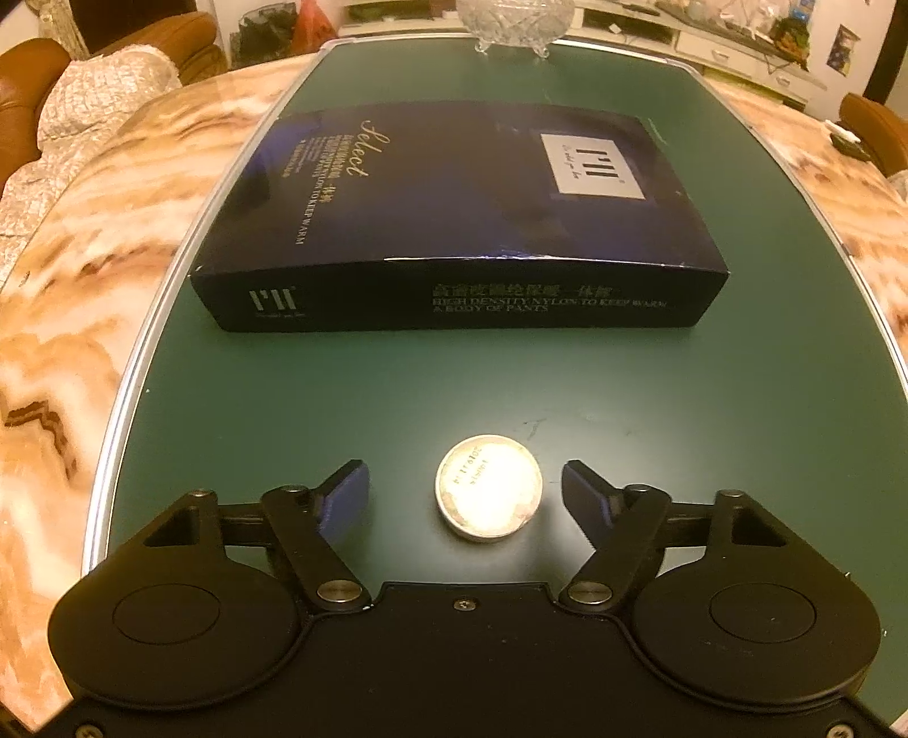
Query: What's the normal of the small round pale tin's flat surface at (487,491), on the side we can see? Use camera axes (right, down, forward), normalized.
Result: (0.00, -0.49, -0.87)
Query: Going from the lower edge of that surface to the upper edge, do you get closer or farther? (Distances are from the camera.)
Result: farther
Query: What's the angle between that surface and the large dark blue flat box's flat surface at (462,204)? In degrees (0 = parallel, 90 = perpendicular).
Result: 1°
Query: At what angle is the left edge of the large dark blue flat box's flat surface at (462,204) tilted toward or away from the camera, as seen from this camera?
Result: 2° toward the camera
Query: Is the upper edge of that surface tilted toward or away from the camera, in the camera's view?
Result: away from the camera
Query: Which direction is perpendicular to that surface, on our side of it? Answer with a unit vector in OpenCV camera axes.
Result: (0.00, -0.48, -0.88)
